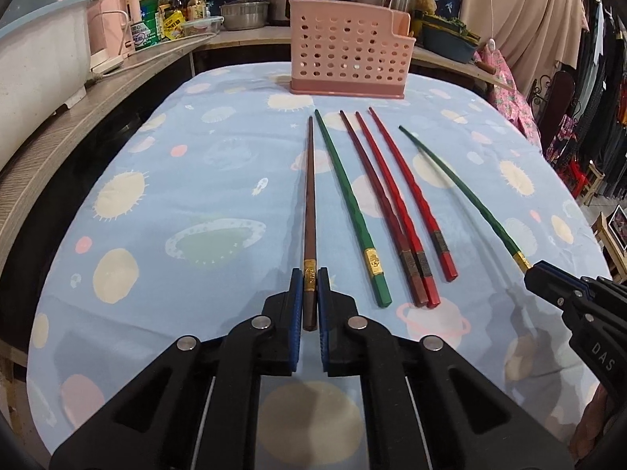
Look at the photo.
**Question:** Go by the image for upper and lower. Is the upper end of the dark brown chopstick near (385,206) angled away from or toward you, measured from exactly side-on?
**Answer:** away

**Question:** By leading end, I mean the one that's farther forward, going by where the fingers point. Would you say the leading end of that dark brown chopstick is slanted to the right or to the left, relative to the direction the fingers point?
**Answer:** left

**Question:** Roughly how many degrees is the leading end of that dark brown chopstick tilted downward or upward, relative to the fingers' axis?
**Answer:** up by 34°

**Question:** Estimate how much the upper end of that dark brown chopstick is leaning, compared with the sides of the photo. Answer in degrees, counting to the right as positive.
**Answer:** -23

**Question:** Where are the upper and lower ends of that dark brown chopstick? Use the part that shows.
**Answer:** (340,110) and (422,305)

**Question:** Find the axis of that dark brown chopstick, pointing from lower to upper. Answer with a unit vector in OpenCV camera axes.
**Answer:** [-0.13, -0.81, 0.57]

